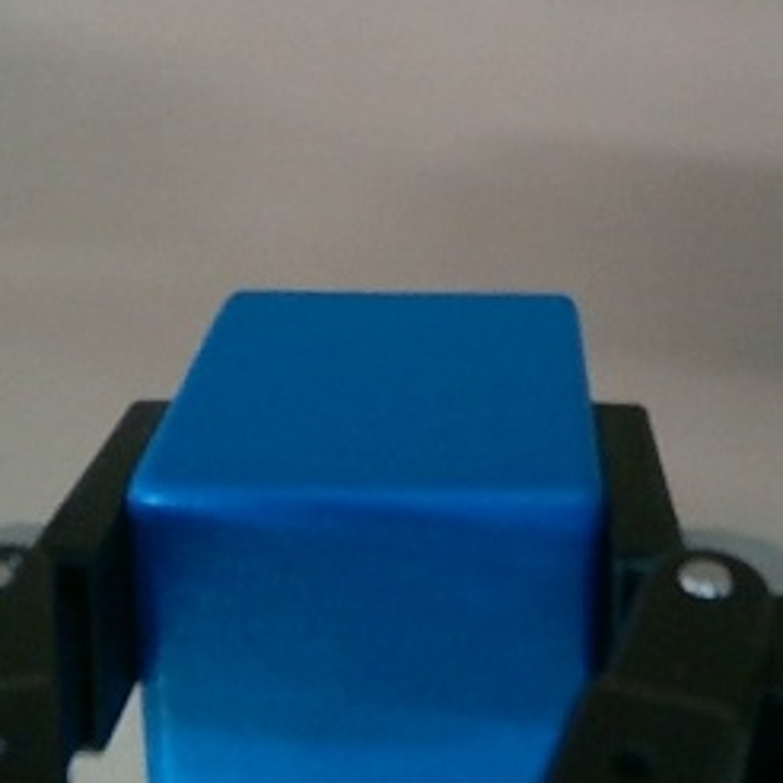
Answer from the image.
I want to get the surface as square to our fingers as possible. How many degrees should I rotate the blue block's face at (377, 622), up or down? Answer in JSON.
{"turn": "up", "degrees": 3}
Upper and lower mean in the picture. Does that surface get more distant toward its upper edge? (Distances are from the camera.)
No
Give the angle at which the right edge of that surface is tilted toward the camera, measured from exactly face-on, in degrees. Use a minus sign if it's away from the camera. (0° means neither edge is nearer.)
5
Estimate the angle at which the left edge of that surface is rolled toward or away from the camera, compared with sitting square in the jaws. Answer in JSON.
{"direction": "away", "degrees": 1}
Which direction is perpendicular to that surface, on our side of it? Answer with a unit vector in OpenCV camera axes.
x=-0.06, y=0.44, z=-0.90
